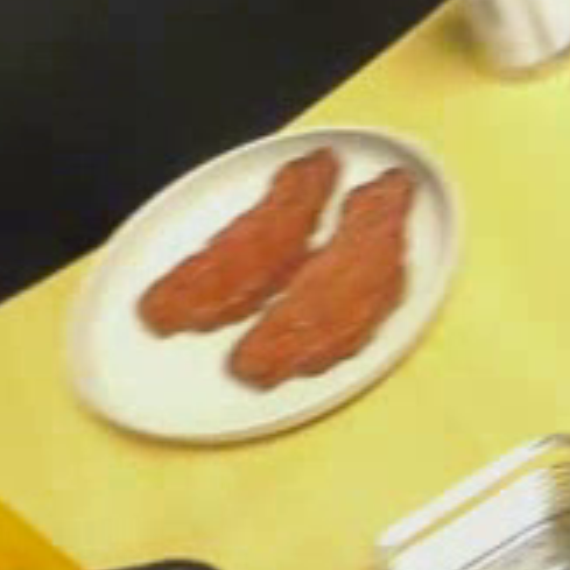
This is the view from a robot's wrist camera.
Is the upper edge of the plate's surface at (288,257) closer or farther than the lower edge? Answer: Farther
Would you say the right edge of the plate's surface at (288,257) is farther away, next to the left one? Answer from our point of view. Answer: No
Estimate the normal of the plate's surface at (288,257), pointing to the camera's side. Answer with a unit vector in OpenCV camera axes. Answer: [-0.38, -0.51, -0.77]
